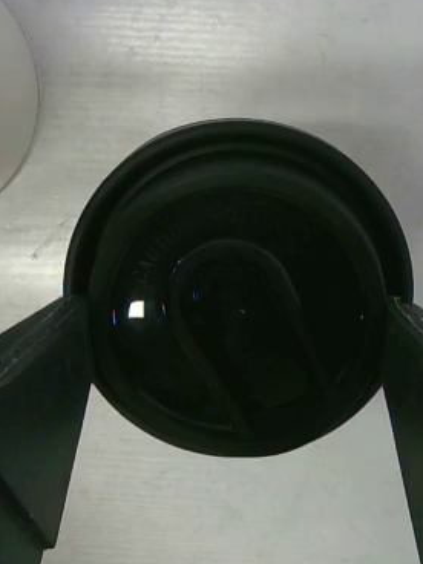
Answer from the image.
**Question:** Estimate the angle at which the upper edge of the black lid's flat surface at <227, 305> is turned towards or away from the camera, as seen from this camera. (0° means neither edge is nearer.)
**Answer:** Towards by 16 degrees.

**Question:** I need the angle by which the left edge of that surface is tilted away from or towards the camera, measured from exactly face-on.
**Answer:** Away by 1 degree.

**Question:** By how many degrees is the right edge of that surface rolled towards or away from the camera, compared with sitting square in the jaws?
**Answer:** 0 degrees.

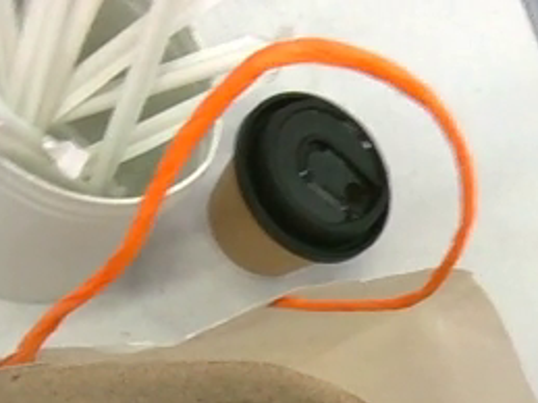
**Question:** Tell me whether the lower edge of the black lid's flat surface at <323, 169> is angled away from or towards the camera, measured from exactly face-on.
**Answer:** Towards.

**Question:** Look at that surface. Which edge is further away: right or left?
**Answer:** Right.

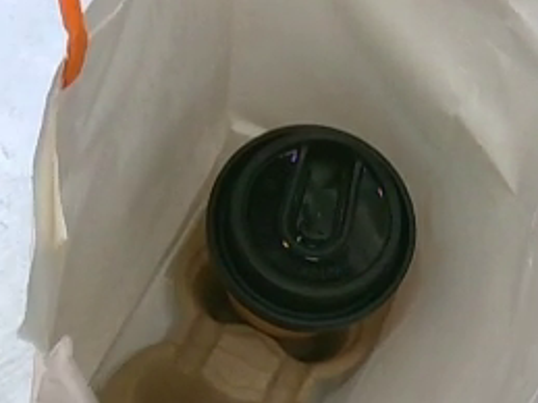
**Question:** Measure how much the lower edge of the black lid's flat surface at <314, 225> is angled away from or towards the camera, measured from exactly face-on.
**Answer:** Towards by 18 degrees.

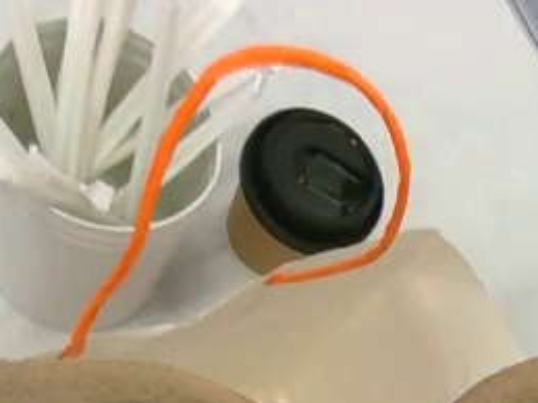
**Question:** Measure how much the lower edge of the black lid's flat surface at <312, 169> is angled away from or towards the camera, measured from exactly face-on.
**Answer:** Towards by 30 degrees.

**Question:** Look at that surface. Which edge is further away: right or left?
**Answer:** Right.

